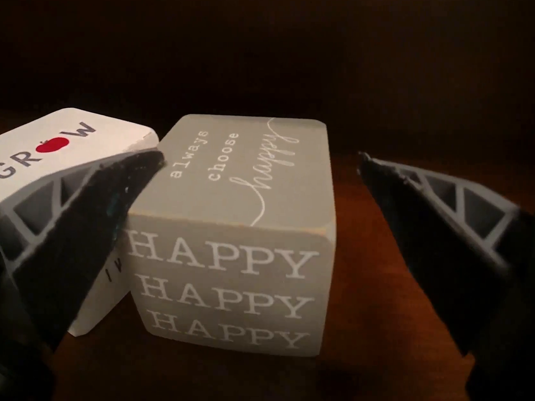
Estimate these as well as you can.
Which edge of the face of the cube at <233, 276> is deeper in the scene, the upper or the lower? The lower edge.
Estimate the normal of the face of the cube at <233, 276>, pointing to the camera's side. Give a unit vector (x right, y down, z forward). x=-0.05, y=0.65, z=-0.76
